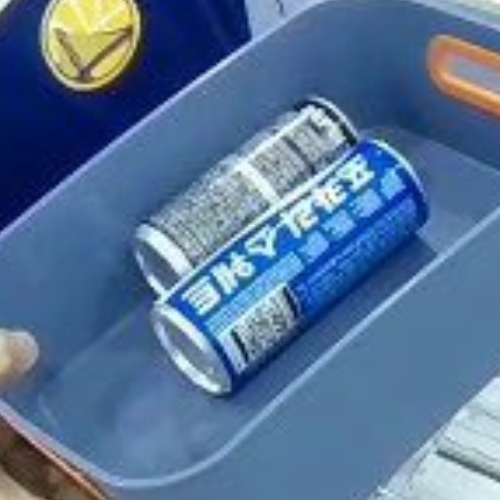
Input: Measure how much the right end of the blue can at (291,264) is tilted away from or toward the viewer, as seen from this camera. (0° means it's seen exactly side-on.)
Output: 21 deg away from the viewer
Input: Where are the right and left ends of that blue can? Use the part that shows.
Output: (410,168) and (176,365)
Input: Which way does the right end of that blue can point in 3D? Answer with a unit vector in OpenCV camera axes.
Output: (0.73, -0.60, 0.33)
